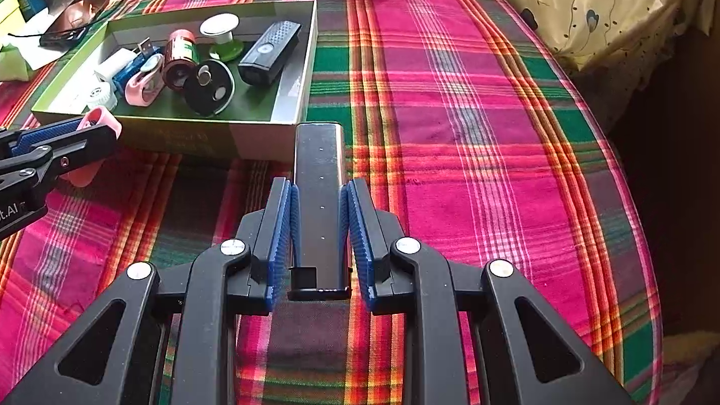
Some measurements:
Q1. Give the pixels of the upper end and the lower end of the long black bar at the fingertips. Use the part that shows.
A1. (319, 122) and (322, 300)

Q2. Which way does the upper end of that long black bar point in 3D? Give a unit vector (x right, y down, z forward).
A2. (-0.08, -0.91, 0.40)

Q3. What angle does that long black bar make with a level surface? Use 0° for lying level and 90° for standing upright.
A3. 3°.

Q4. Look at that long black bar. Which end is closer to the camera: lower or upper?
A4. The lower end.

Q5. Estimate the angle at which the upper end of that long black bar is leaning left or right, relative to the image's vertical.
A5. Left by 1°.

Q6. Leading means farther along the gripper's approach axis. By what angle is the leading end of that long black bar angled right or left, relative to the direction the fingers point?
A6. 0°.

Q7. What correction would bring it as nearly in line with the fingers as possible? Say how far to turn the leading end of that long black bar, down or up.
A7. Turn it down by 34°.

